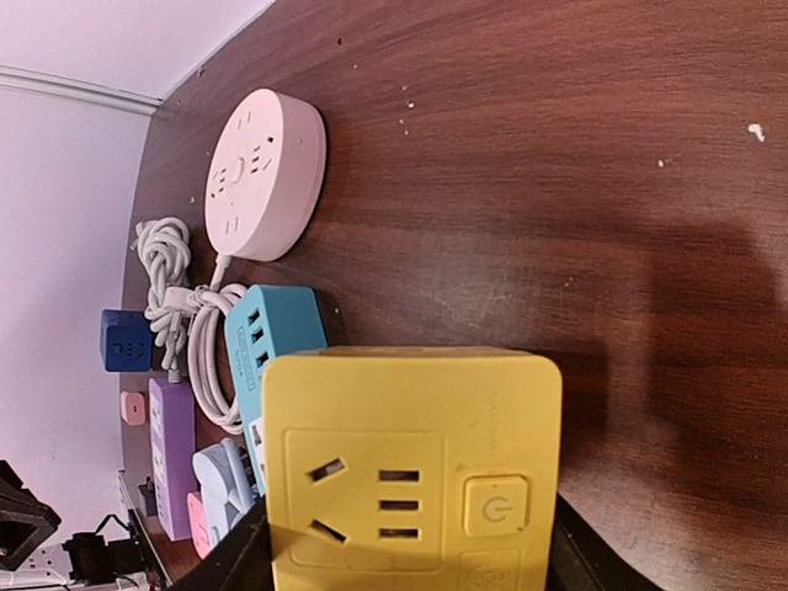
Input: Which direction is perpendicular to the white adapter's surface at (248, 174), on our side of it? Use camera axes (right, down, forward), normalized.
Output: x=-0.68, y=-0.05, z=-0.73
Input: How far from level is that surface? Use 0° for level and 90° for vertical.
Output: 0 degrees.
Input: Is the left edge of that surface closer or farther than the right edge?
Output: Farther.
